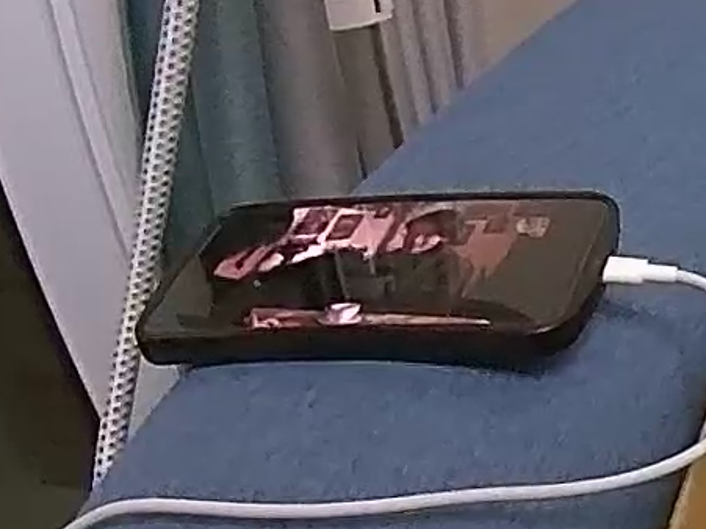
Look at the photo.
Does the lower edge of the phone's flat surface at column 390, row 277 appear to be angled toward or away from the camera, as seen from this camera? toward
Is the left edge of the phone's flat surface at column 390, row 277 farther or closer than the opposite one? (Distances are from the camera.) farther
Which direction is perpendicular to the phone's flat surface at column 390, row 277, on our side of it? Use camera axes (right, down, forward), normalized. [-0.24, -0.81, -0.53]
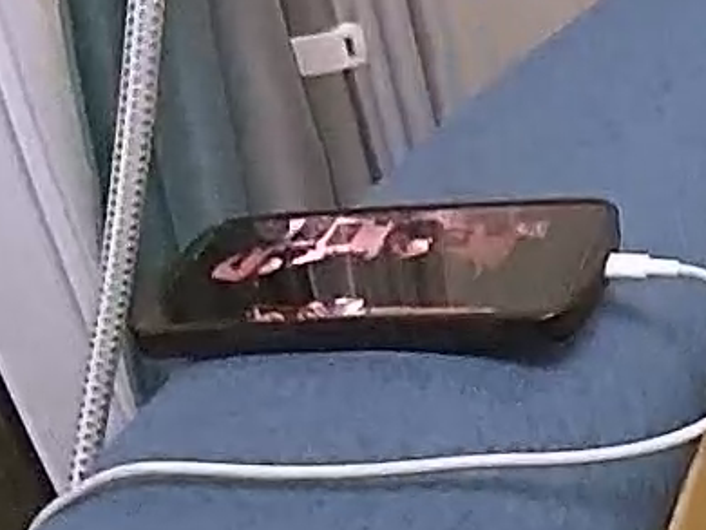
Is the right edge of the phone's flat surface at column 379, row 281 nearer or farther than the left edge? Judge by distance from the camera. nearer
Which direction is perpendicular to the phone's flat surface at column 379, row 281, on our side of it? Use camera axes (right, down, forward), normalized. [-0.23, -0.85, -0.47]
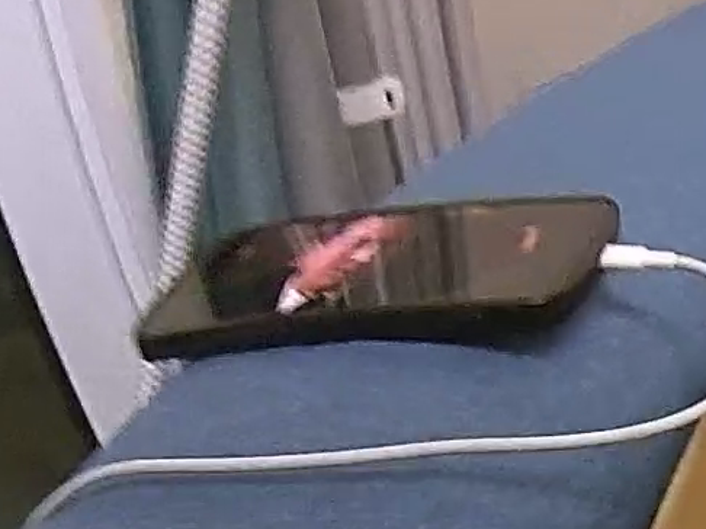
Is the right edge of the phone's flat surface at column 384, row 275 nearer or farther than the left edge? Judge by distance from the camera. nearer
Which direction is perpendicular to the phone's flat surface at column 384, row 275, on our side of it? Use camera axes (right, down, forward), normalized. [-0.25, -0.87, -0.43]
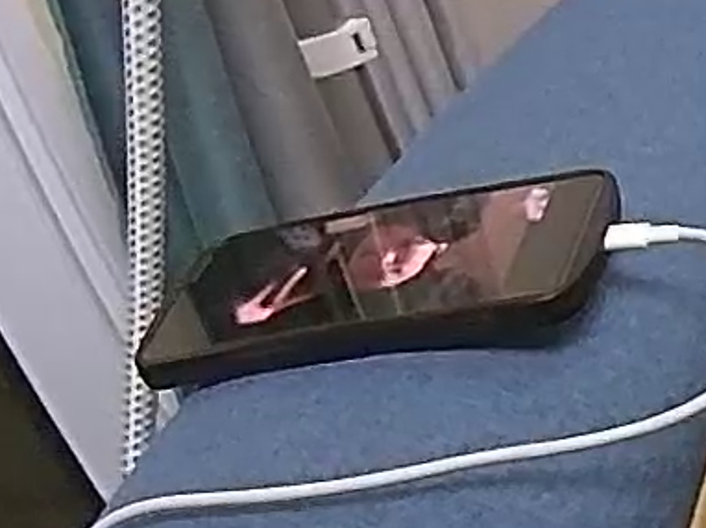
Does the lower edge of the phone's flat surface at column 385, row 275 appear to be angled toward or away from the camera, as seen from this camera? toward
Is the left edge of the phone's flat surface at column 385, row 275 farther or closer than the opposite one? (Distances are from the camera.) farther
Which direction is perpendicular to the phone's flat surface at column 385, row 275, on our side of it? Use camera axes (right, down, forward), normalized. [-0.36, -0.81, -0.46]
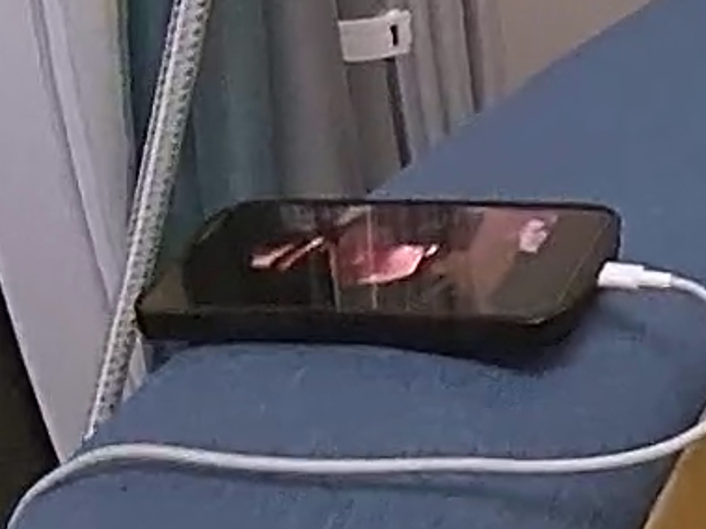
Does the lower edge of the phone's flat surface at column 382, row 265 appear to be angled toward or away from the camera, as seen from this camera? toward
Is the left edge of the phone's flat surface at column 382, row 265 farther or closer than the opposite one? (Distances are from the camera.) farther
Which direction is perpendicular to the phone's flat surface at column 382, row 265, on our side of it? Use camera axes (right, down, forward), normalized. [-0.19, -0.87, -0.47]
